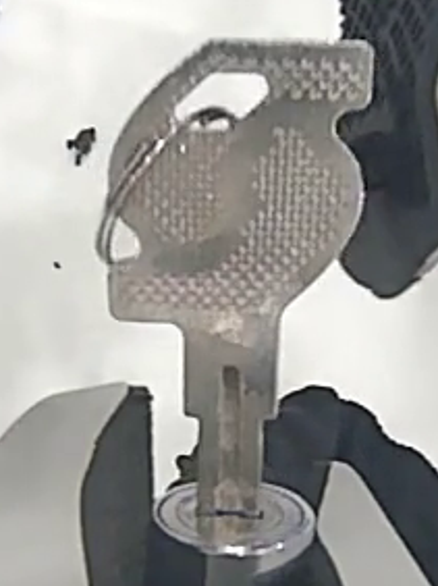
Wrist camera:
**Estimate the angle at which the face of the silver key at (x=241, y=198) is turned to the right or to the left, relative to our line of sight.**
1° right

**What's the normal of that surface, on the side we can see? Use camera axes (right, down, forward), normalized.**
(0.00, 0.16, -0.99)

